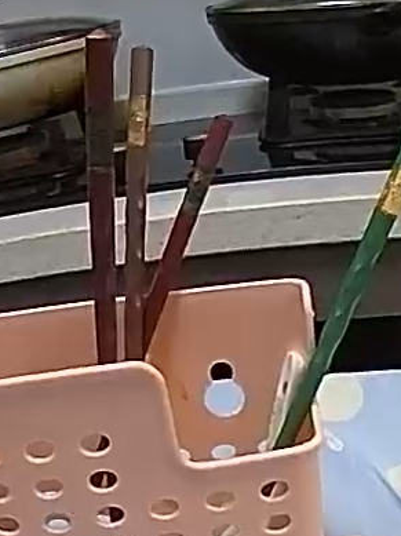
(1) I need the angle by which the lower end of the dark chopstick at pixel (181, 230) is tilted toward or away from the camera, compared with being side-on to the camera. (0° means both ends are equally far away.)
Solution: 2° away from the camera
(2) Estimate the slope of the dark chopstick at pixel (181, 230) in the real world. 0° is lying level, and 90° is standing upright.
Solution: 60°
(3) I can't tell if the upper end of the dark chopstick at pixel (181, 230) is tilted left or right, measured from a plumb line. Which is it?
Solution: right
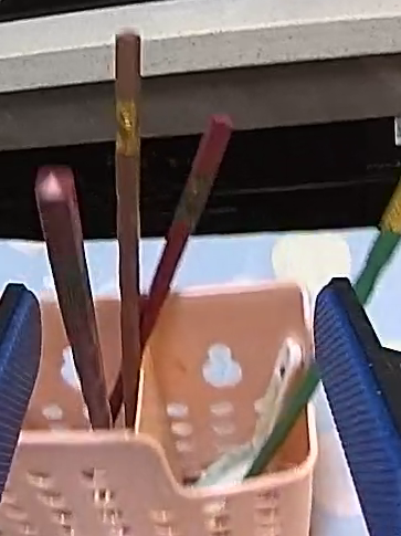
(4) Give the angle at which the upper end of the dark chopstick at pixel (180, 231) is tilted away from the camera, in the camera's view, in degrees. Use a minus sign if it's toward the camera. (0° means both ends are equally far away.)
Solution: -22
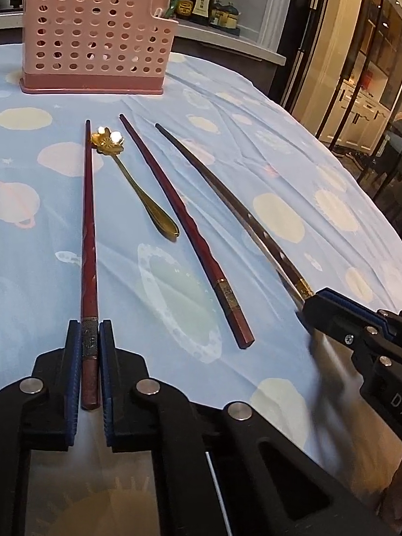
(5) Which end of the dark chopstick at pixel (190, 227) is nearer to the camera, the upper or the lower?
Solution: the lower end
